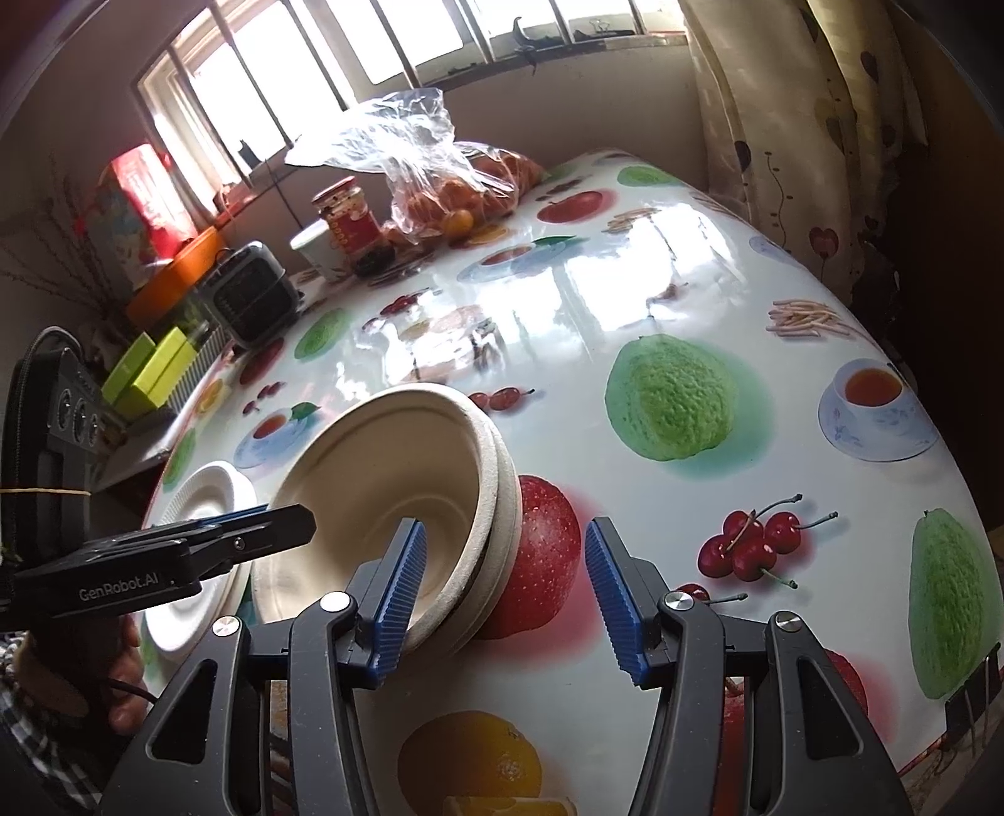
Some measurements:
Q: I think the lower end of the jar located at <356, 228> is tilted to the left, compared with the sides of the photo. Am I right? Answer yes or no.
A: no
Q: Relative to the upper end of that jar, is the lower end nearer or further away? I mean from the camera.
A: further away
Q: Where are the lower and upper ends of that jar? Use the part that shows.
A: <381, 272> and <332, 185>
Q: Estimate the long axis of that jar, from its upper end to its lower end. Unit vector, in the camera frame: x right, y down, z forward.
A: [0.32, 0.65, 0.69]
